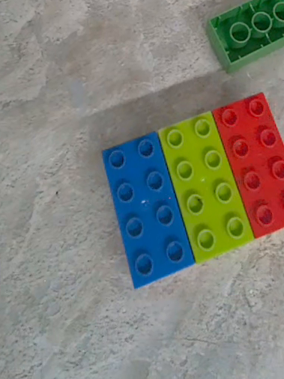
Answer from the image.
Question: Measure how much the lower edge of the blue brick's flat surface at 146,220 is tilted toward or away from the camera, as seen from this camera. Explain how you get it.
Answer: Normal (right, down, forward): (-0.05, -0.09, -1.00)
Result: Toward by 2 degrees.

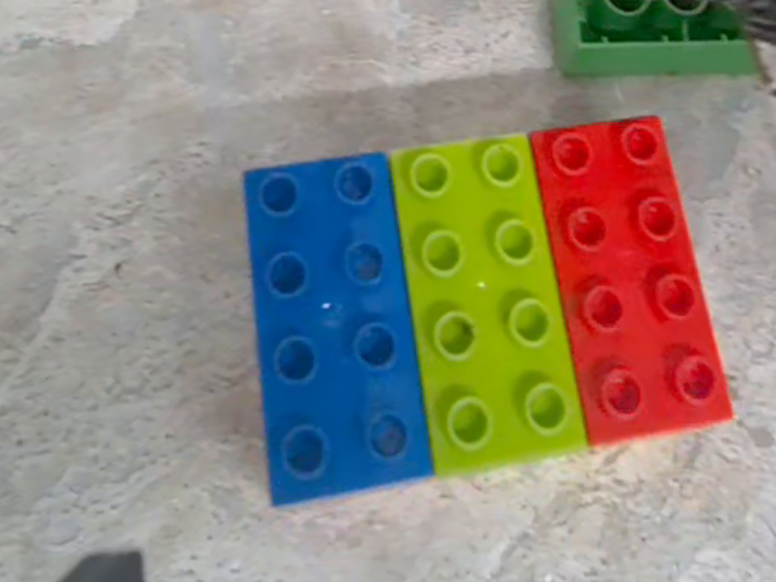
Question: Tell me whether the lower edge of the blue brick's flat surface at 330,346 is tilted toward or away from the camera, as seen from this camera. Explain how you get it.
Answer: Normal (right, down, forward): (0.10, -0.22, -0.97)
Result: Toward.

